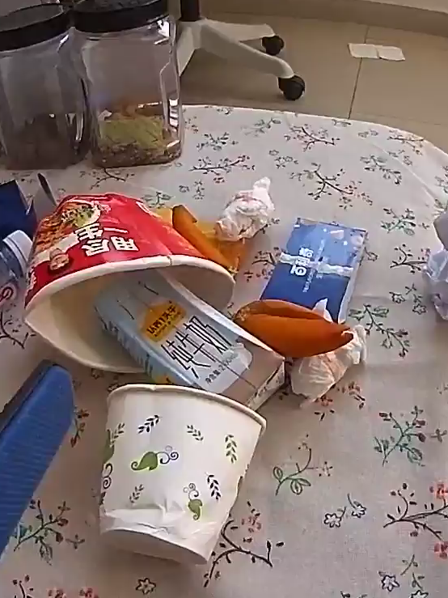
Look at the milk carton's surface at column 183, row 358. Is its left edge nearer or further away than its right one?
Further away.

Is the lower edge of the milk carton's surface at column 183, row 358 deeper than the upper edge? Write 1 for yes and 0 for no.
0

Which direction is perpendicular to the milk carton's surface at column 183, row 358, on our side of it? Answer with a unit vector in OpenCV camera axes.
x=-0.10, y=-0.55, z=-0.83

